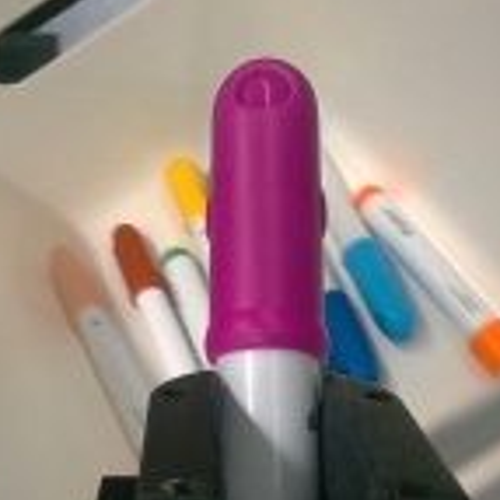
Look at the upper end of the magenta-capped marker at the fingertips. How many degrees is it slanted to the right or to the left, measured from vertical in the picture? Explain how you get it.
Ends: upper (273, 60); lower (266, 359)
Result: To the right by 1 degree
